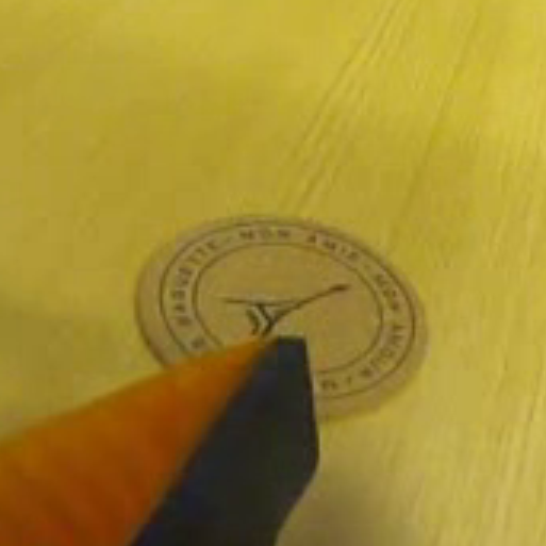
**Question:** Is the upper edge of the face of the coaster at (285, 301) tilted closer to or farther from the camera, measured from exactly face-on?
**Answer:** farther from the camera

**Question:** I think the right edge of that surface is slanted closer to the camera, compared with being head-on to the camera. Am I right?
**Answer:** no

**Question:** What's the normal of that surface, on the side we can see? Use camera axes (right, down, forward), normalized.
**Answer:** x=0.14, y=-0.63, z=-0.76

